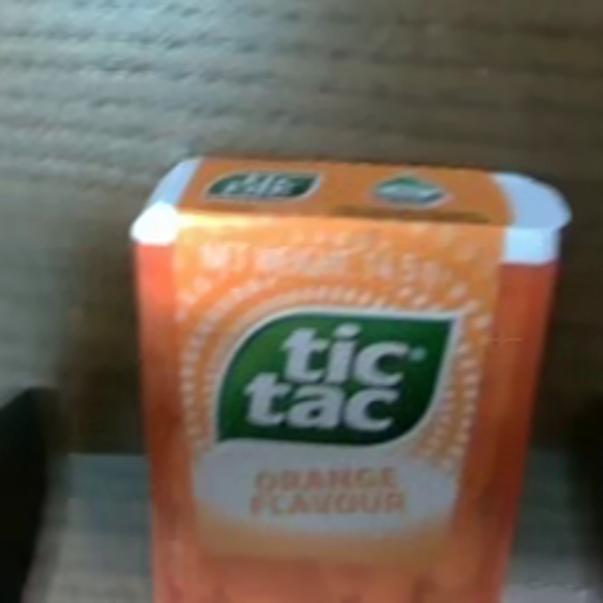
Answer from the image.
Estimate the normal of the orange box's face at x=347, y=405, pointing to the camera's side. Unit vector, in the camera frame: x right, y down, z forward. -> (0.01, 0.45, -0.89)
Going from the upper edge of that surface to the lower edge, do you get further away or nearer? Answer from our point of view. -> further away
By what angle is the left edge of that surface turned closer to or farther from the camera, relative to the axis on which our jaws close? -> closer by 4°
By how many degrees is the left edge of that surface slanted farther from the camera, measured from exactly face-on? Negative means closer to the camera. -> -4
